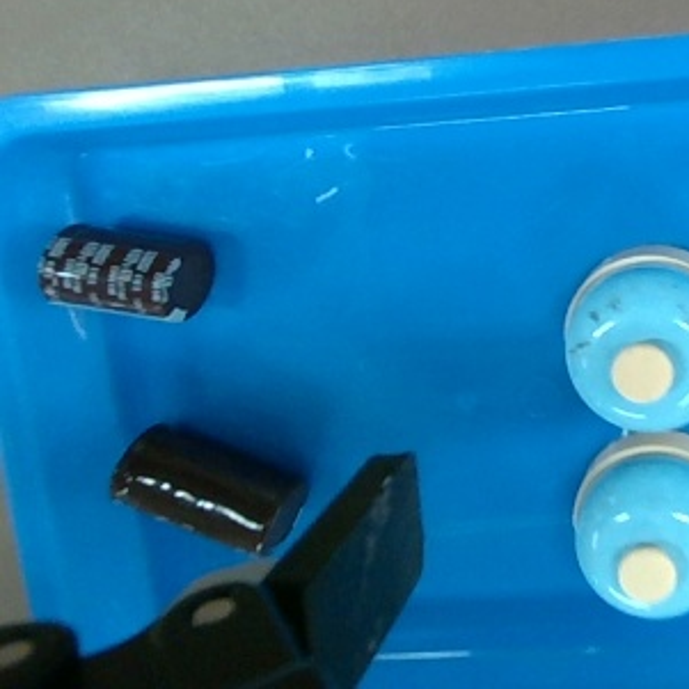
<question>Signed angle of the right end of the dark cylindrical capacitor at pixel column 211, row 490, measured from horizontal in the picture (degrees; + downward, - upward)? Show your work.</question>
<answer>Ends: right column 292, row 525; left column 125, row 453
Result: 23</answer>
